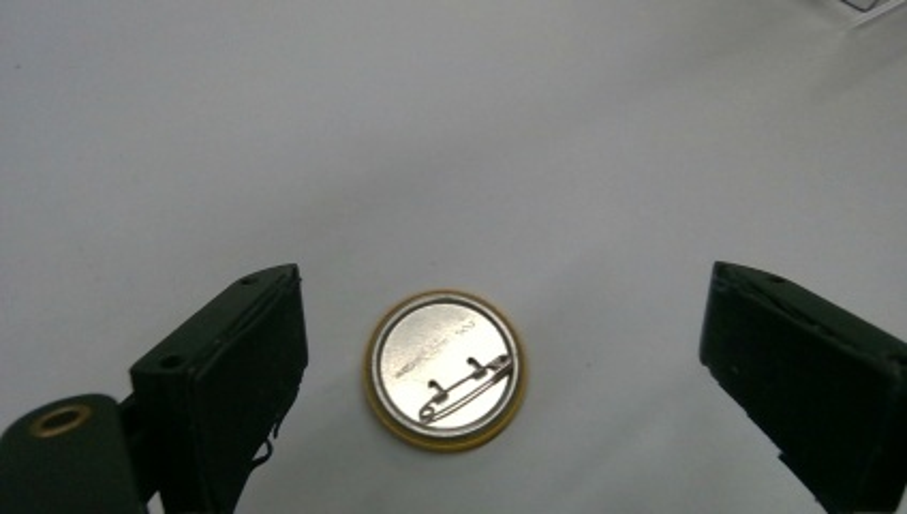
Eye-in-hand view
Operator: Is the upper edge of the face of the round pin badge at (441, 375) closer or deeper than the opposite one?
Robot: Deeper.
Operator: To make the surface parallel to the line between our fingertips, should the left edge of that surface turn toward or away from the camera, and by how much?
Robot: Turn it 2° away from the camera.
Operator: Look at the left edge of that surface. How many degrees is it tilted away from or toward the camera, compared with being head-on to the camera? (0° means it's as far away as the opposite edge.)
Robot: 0°.
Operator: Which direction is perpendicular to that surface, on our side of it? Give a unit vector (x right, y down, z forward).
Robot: x=0.03, y=-0.51, z=-0.86
